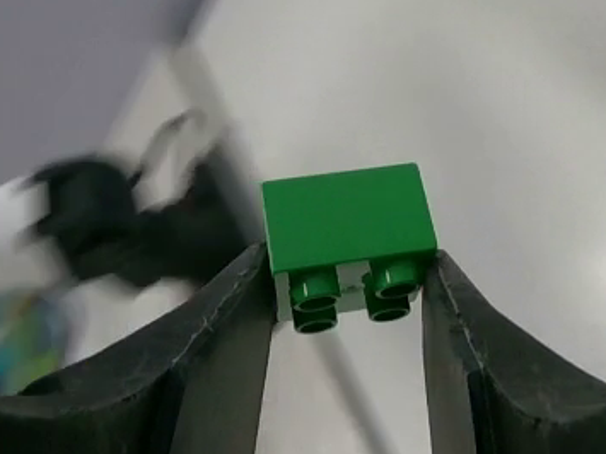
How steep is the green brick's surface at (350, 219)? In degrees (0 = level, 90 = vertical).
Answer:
51°
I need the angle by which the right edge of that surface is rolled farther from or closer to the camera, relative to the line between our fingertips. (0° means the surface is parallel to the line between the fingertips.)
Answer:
3° farther
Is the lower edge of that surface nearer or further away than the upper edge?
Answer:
nearer
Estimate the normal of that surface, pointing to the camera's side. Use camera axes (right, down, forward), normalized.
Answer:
[-0.05, -0.46, -0.89]
